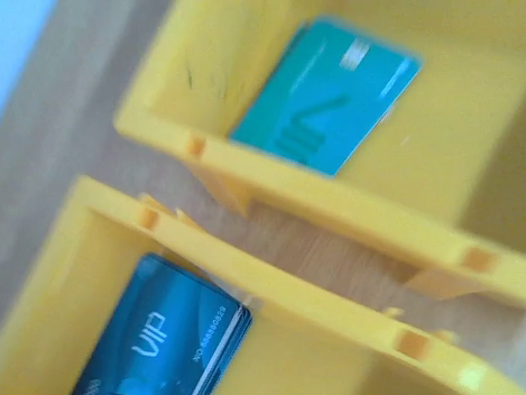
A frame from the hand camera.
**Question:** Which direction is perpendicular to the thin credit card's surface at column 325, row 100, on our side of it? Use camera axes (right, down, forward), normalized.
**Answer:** (-0.14, -0.31, -0.94)

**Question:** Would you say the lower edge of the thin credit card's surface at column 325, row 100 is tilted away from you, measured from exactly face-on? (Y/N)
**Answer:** N

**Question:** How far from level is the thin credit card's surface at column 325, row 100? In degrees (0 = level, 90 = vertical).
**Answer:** 1°

